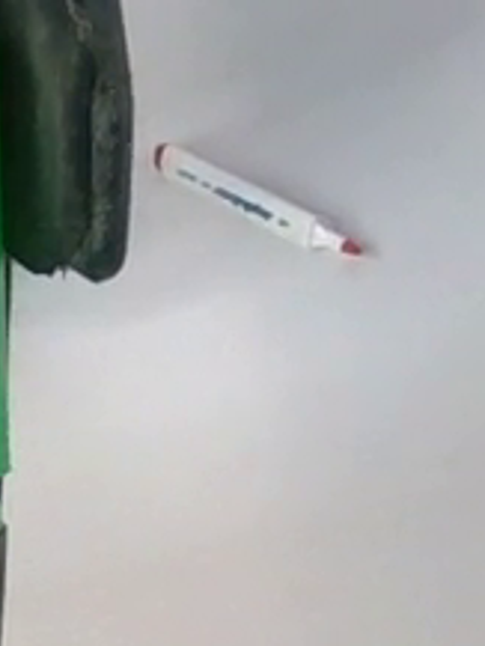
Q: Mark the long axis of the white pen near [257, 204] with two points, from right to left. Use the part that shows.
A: [361, 256] and [154, 153]
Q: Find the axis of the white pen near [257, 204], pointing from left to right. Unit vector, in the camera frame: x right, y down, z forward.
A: [0.66, 0.40, -0.63]
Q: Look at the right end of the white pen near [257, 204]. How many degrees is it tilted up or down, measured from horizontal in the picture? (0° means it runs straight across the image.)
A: 26° down
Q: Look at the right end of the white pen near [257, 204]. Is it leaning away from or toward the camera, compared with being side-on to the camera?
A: Toward
